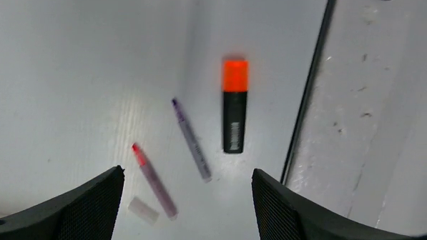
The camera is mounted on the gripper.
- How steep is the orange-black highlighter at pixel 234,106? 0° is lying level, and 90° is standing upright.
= 0°.
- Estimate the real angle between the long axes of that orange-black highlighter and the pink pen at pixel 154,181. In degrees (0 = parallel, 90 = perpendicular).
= 26°.
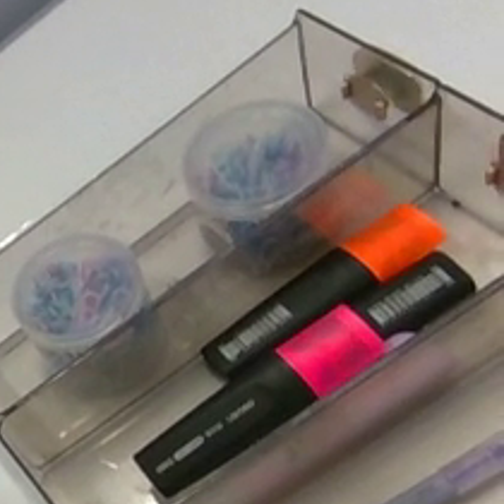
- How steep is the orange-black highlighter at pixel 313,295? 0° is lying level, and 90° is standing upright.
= 2°.
